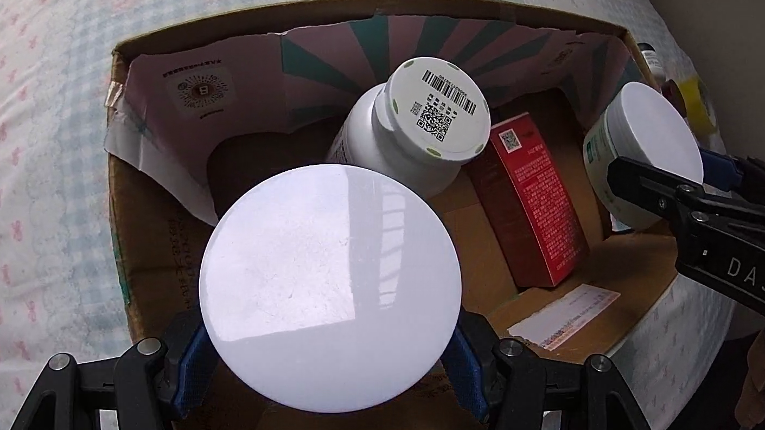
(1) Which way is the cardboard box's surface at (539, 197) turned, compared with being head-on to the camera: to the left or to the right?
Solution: to the right
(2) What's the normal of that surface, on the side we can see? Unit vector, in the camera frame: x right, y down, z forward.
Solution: (0.23, -0.16, -0.96)
